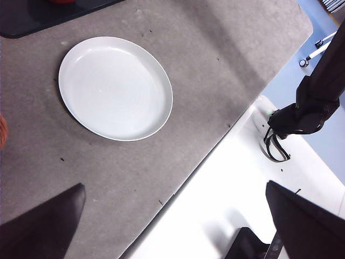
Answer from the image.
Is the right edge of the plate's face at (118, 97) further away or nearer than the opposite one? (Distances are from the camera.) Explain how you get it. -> Normal (right, down, forward): [0.47, -0.30, -0.83]
Result: Further away
